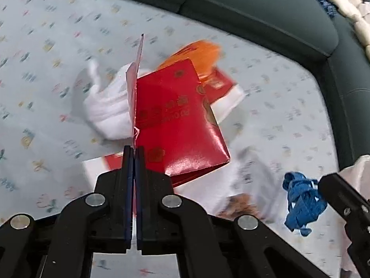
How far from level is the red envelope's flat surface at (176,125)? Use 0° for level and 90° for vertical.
29°.
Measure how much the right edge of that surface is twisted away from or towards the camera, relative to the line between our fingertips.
15° towards the camera.
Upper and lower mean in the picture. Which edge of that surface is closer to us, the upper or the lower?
The lower edge.
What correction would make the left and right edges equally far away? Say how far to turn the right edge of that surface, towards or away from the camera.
Turn it 7° away from the camera.
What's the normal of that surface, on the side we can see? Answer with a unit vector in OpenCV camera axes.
[-0.08, -0.47, -0.88]
